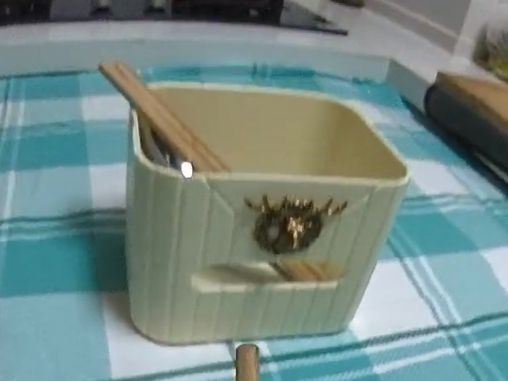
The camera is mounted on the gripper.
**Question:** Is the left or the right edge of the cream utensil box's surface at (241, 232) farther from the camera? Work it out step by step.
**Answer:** Normal (right, down, forward): x=0.23, y=0.54, z=-0.81
Result: right

